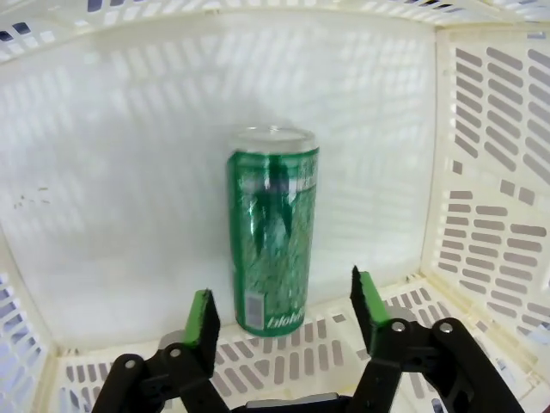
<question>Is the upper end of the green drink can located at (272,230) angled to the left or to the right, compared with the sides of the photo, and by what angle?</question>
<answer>1° right</answer>
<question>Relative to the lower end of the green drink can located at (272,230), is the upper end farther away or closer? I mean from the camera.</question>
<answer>closer</answer>
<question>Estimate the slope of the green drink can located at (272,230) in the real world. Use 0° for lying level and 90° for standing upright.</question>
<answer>1°</answer>
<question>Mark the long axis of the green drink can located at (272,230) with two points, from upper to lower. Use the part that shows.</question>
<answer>(274,125) and (271,336)</answer>
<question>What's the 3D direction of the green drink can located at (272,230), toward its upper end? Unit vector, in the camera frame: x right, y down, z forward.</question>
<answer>x=0.02, y=-0.93, z=-0.37</answer>
